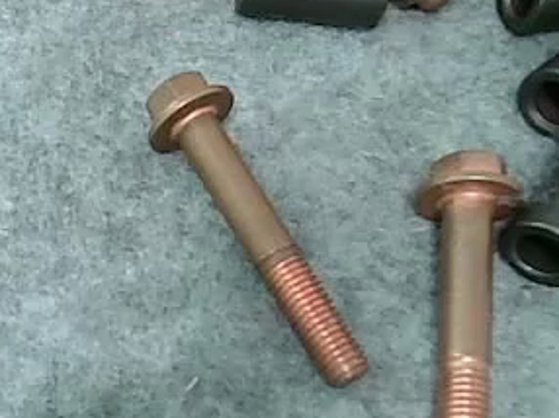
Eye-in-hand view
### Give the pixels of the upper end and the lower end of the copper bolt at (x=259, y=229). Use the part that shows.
(x=166, y=80) and (x=353, y=380)

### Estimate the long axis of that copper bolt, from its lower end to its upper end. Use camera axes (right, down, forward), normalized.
x=-0.51, y=-0.81, z=0.29

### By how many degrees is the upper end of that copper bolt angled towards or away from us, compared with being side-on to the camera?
17° away from us.

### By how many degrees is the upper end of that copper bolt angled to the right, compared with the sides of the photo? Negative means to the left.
-32

